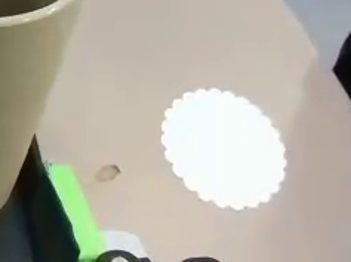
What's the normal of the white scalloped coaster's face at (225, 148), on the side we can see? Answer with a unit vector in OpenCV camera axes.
[0.34, -0.59, -0.73]
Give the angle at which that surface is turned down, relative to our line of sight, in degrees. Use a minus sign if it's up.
-39
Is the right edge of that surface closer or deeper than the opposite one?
deeper
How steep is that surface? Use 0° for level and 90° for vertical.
0°
